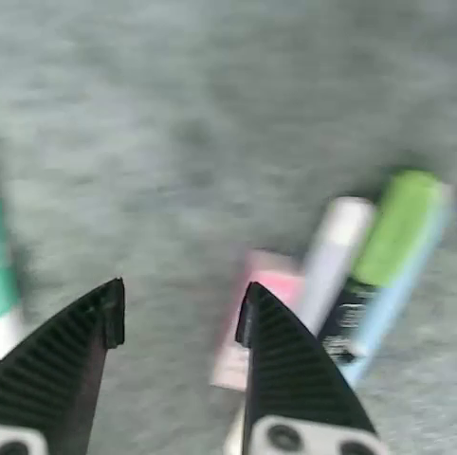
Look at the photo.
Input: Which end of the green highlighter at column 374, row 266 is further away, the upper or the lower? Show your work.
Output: Ends: upper column 428, row 172; lower column 324, row 353
Axis, lower to upper (right, down, forward): x=0.29, y=-0.85, z=-0.45
Result: lower
